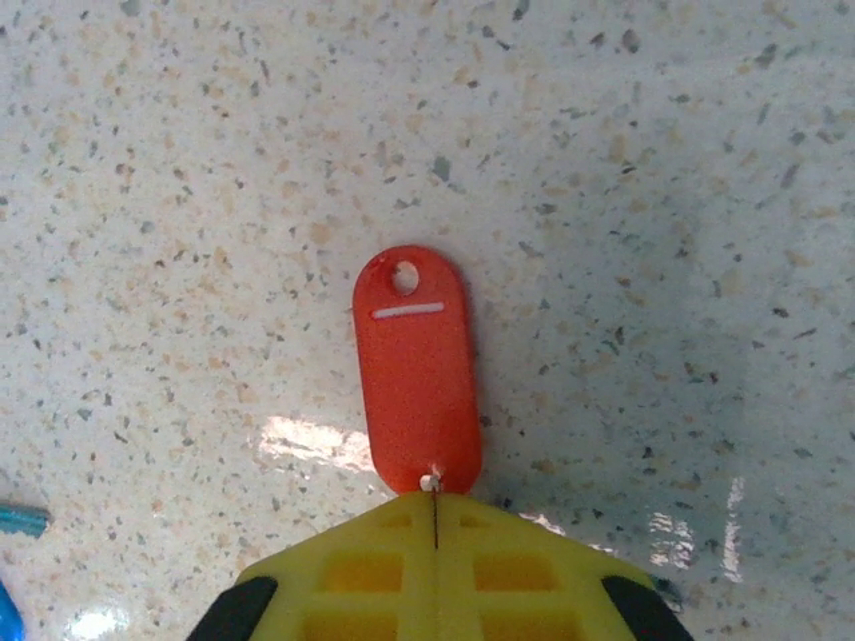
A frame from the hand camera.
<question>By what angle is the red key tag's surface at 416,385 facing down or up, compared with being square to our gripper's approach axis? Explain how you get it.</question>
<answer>Normal (right, down, forward): x=-0.21, y=0.18, z=-0.96
Fingers: x=0.01, y=-0.43, z=0.90
Result: up by 15 degrees</answer>
